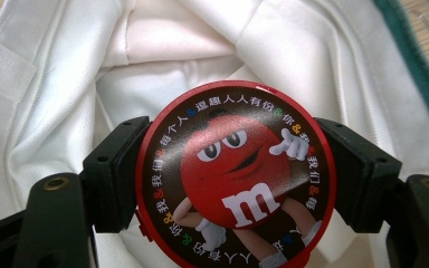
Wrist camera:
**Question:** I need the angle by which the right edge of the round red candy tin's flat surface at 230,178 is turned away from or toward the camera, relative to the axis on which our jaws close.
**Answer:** 1° toward

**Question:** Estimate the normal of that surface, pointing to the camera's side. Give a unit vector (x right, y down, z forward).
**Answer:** (-0.01, -0.14, -0.99)

